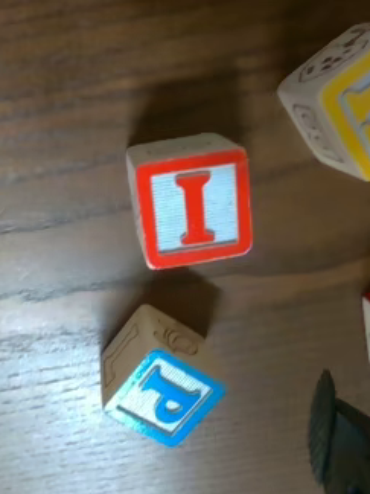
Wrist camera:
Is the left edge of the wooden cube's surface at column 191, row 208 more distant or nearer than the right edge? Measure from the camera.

nearer

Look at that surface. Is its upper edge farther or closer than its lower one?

closer

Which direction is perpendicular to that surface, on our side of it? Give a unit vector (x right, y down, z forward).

[0.19, 0.33, -0.93]

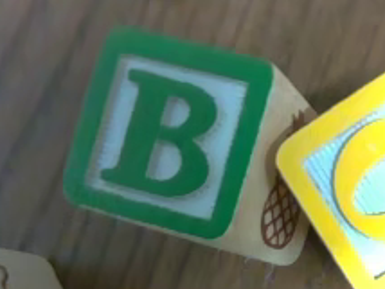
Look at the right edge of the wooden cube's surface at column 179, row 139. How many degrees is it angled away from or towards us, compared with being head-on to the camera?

towards us by 32°

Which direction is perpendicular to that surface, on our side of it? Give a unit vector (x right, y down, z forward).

[-0.49, -0.30, -0.82]

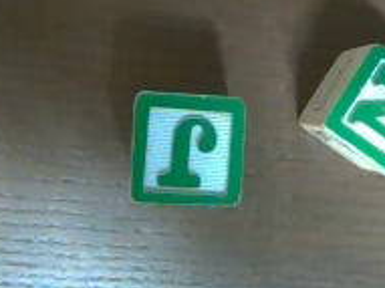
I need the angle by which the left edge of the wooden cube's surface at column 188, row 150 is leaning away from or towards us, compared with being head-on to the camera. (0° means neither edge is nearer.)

towards us by 6°

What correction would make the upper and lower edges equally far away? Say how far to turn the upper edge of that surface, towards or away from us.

turn it away from us by 4°

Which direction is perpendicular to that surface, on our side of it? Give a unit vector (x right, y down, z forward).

[0.10, 0.05, -0.99]

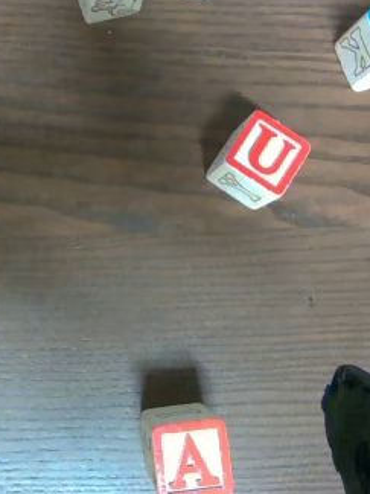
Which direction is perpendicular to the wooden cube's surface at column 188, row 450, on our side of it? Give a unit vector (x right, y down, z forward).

[0.23, -0.11, -0.97]

